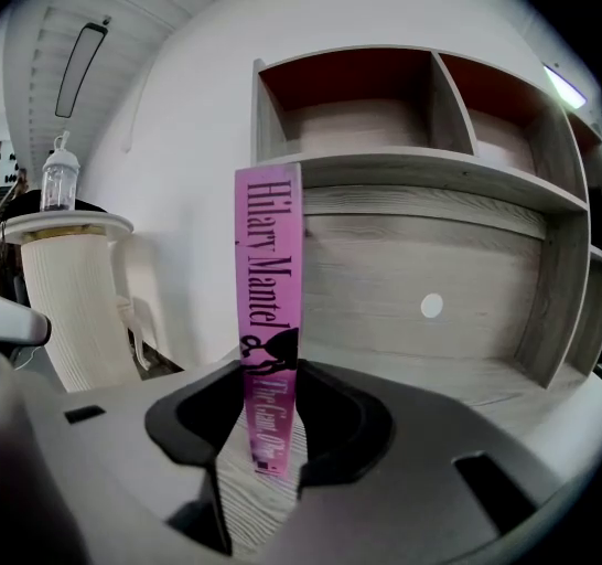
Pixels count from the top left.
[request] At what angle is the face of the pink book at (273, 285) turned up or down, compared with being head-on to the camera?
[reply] 11 degrees down
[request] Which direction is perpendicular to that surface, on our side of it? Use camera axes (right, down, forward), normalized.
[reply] x=-0.02, y=0.16, z=-0.99
